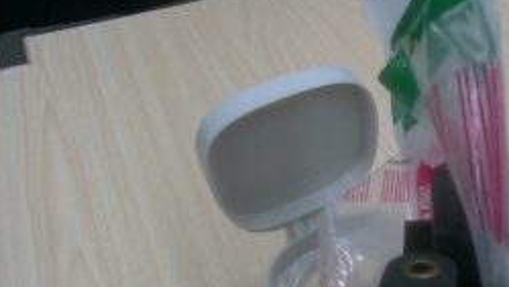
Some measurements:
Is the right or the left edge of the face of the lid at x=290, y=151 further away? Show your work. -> Normal (right, down, forward): (0.38, 0.65, -0.65)
Result: the right edge
